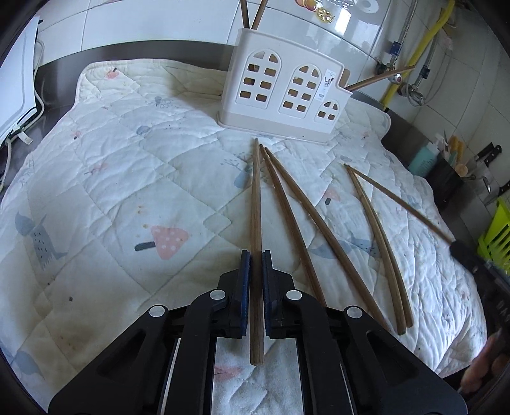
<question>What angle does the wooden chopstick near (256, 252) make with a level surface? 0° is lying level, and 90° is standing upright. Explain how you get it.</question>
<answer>Ends: upper (256, 138); lower (256, 365)
Axis, lower to upper (right, down, forward): (0.00, -0.72, 0.69)
Up: (0.26, -0.66, -0.71)
Result: 1°</answer>
